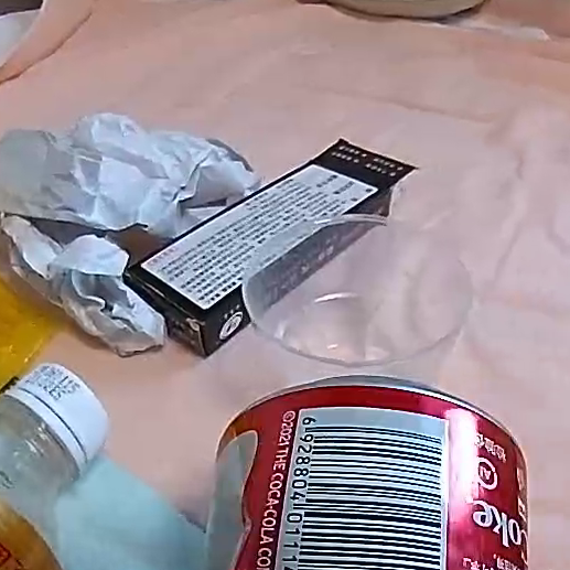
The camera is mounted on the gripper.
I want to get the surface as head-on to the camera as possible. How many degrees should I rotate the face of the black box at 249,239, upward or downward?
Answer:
Turn it 53° down.
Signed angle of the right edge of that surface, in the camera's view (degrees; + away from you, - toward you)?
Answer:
-5
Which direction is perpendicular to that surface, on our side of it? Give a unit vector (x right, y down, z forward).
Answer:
x=-0.02, y=-0.75, z=-0.66
